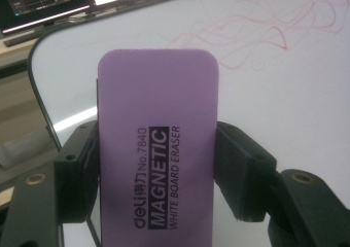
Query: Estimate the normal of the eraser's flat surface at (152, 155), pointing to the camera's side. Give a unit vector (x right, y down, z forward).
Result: x=0.16, y=0.02, z=-0.99
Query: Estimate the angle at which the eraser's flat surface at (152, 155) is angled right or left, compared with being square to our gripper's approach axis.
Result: 1 deg left
